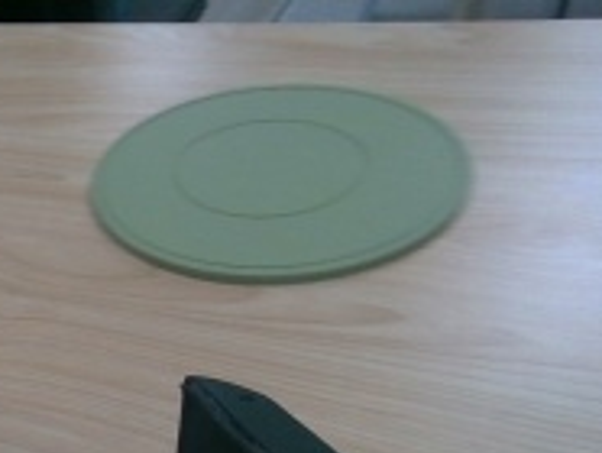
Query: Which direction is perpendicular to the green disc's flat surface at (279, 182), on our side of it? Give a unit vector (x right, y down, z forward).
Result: [0.06, -0.81, -0.58]
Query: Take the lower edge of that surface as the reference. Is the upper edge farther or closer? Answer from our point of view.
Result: Farther
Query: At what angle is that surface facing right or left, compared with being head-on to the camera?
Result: Right by 4°
